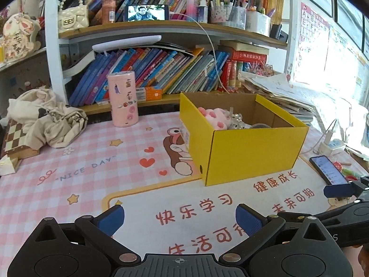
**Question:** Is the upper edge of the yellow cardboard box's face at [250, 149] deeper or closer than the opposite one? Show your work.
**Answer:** Normal (right, down, forward): (0.24, 0.50, -0.83)
Result: closer

